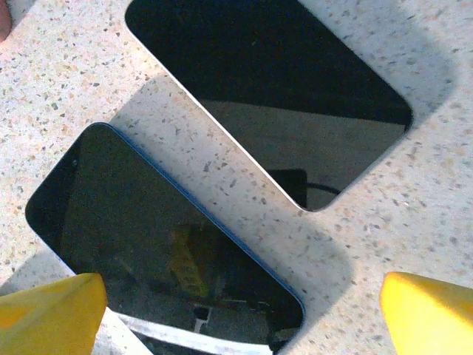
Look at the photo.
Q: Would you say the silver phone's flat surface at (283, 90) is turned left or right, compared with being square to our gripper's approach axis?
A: Left
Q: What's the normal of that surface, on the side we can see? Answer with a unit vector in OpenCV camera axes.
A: x=-0.14, y=-0.05, z=-0.99
